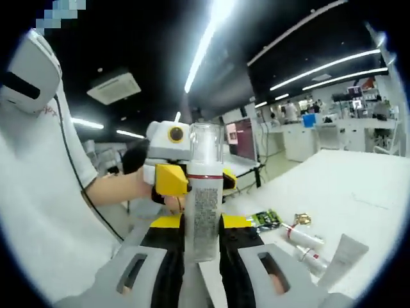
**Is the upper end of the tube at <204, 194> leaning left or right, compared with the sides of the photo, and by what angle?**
3 degrees right

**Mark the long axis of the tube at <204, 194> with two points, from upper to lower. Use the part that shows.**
<208, 123> and <199, 263>

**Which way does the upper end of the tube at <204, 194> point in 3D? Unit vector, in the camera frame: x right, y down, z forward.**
x=0.05, y=-0.99, z=0.14

